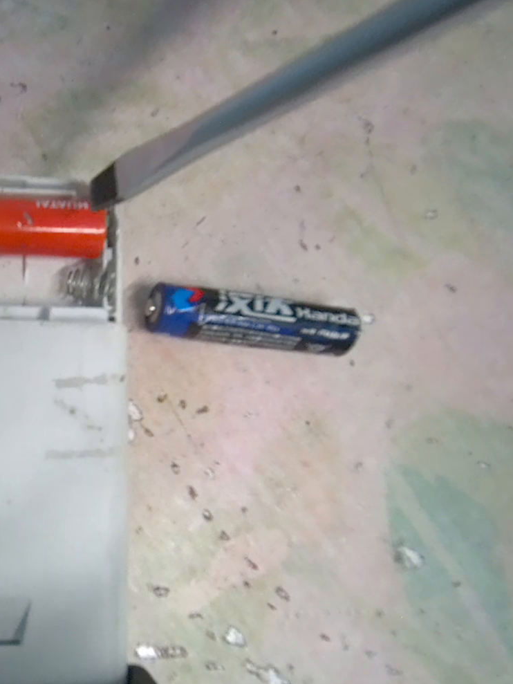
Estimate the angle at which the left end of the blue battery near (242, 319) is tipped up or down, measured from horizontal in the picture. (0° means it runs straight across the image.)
up by 8°
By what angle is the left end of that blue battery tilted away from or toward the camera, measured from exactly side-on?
toward by 32°
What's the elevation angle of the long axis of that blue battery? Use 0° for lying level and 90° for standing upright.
1°
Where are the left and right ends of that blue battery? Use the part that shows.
(145, 306) and (358, 335)
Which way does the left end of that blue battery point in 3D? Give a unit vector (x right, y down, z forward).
[-0.83, -0.15, -0.53]
